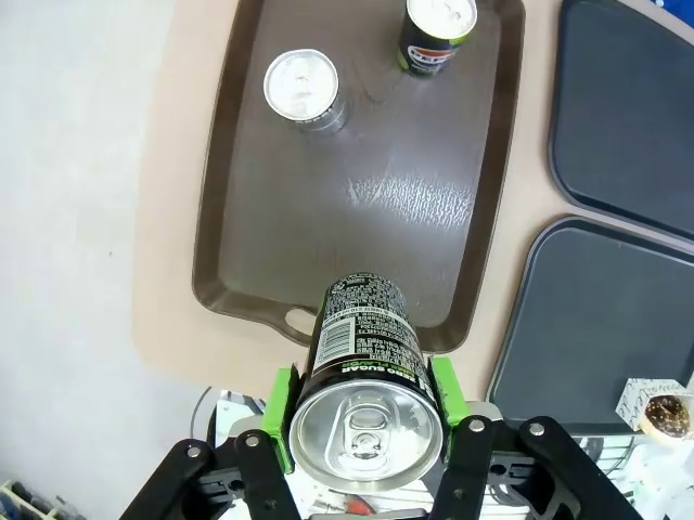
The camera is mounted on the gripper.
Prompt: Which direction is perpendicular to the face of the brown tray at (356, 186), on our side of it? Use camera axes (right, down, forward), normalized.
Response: (-0.06, 0.20, -0.98)

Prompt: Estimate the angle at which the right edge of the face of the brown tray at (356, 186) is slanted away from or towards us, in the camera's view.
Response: 2 degrees towards us.

